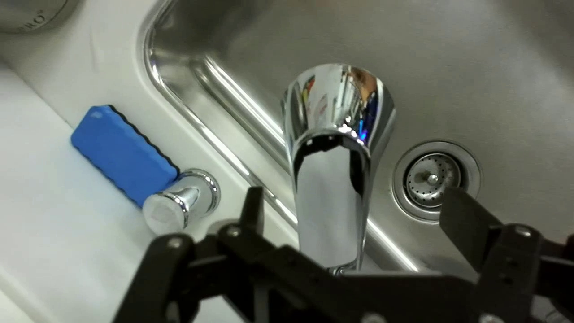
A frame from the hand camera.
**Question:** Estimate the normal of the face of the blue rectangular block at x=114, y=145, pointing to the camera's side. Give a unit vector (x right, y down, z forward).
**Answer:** x=-0.24, y=0.02, z=-0.97

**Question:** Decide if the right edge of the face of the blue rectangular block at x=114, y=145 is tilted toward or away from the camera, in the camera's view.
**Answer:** Toward the camera

